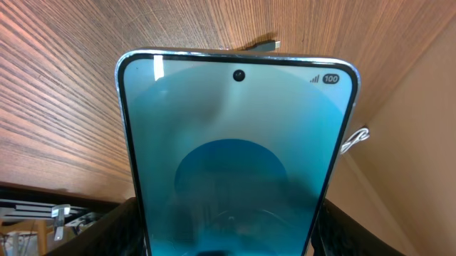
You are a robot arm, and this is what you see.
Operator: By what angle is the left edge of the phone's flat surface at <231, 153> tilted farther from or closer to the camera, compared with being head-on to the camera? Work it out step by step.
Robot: Normal (right, down, forward): (0.00, 0.40, -0.91)
Result: 1 degree closer to the camera
